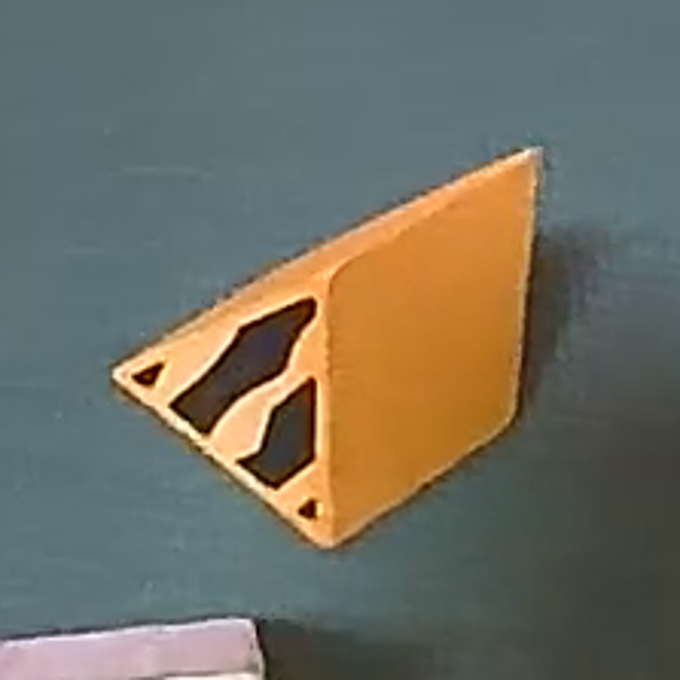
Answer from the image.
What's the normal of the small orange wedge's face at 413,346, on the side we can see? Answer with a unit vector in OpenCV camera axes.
x=0.65, y=0.50, z=-0.57
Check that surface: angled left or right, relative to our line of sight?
Right
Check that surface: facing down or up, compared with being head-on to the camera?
Down
